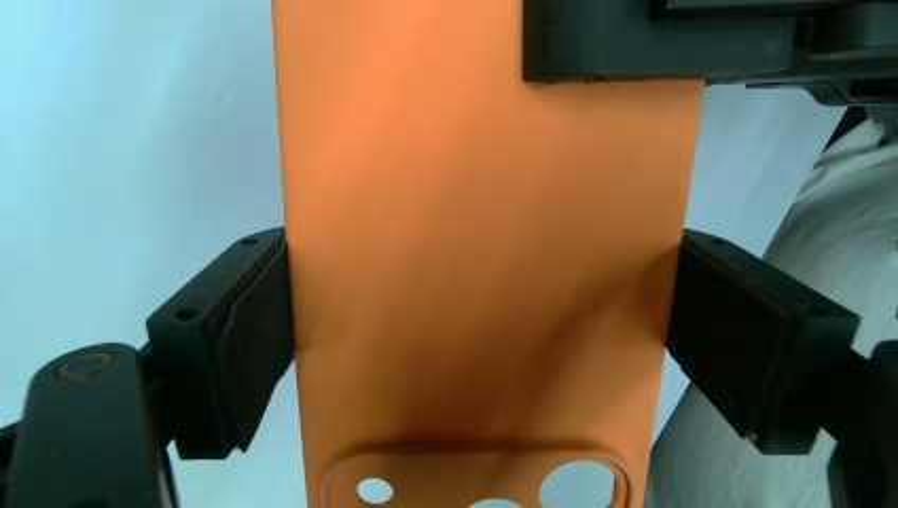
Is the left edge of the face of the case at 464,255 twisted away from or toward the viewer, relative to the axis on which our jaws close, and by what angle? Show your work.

Normal (right, down, forward): (0.02, 0.24, -0.97)
Line between the fingertips: (1.00, 0.00, 0.00)
Result: toward by 1°

